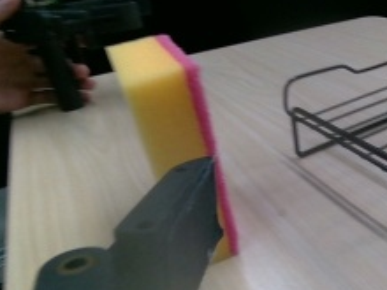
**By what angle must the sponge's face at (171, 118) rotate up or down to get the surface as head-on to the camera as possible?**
Turn it up by 19°.

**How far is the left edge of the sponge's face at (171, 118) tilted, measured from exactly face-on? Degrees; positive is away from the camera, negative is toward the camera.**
-10

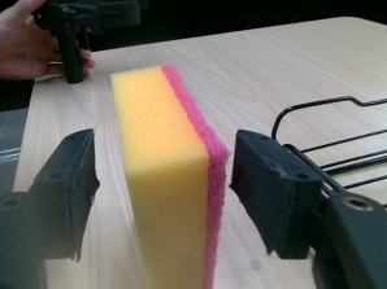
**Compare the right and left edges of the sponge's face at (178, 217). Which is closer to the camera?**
Left.

